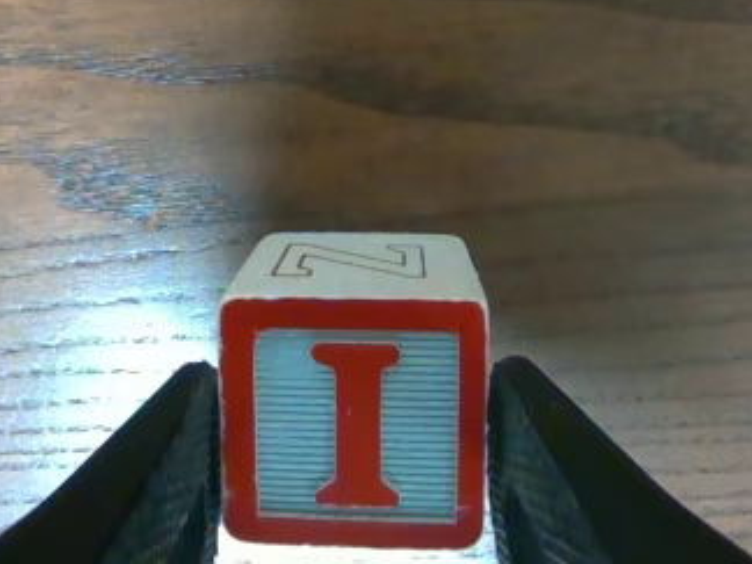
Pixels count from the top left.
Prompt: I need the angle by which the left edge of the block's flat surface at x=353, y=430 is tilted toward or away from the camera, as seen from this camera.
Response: 3 degrees away

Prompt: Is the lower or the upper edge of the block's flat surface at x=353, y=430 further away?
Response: lower

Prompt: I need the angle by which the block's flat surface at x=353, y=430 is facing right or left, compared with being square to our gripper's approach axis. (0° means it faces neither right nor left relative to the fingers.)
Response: 3 degrees left

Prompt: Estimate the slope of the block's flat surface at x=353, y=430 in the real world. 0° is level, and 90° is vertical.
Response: 1 degree

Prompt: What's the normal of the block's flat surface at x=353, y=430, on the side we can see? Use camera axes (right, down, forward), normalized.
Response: (-0.02, 0.26, -0.96)

